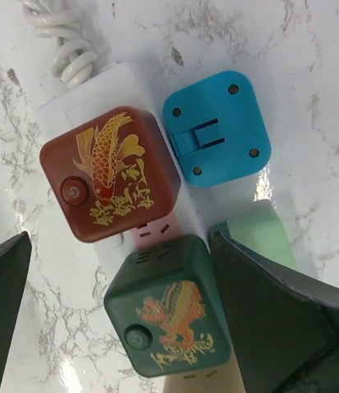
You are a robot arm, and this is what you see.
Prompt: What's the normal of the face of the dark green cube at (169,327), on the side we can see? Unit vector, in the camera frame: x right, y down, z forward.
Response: [-0.12, 0.22, -0.97]

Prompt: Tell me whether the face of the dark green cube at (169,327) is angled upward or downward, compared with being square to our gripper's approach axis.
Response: up

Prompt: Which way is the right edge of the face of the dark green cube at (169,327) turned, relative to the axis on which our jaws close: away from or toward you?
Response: toward

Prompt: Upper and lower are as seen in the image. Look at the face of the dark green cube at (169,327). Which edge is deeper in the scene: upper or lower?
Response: lower

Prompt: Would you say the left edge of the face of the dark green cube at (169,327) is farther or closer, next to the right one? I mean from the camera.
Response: farther

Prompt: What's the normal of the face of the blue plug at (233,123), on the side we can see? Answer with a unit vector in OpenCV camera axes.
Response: [-0.20, 0.27, -0.94]

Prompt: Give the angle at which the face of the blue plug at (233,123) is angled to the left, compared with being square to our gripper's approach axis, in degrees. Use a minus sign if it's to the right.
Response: 23

